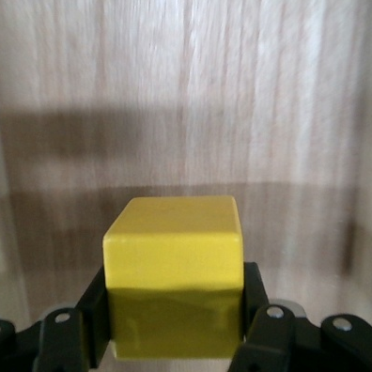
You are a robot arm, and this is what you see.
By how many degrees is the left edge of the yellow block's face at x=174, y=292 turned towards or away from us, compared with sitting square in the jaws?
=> Away from us by 3 deg.
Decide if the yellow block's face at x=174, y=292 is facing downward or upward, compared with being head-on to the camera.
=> Downward.
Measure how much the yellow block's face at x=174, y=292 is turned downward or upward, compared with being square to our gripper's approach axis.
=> Upward by 1 deg.
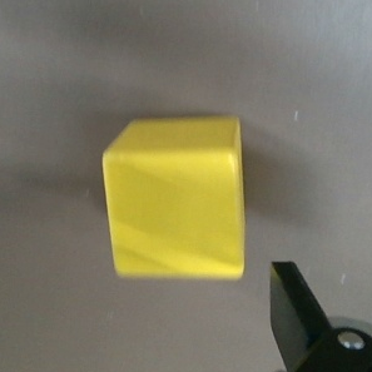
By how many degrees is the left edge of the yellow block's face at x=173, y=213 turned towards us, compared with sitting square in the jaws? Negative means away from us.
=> -11
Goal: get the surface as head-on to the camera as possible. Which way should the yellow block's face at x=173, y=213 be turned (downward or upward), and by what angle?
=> Turn it upward by 25 deg.
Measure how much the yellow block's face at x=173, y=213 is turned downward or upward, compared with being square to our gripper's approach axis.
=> Downward by 5 deg.
